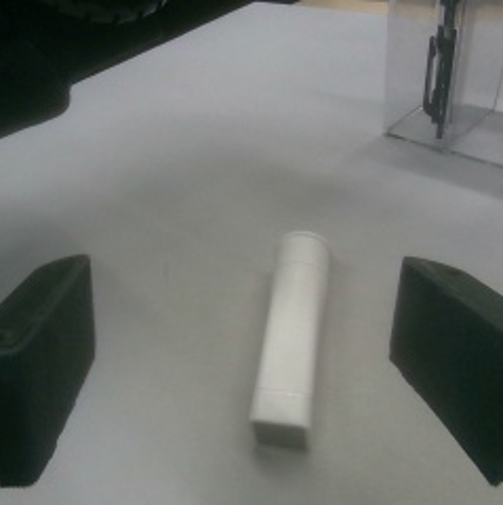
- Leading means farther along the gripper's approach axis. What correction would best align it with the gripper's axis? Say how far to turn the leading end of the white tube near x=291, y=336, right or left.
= turn it 16° left
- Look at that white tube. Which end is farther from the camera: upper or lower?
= upper
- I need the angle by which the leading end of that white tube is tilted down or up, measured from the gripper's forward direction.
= 28° up
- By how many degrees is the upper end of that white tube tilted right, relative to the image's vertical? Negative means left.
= 8
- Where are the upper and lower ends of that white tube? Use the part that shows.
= x=306, y=232 and x=275, y=446
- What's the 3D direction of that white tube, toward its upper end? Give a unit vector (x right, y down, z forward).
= [0.17, -0.69, 0.70]
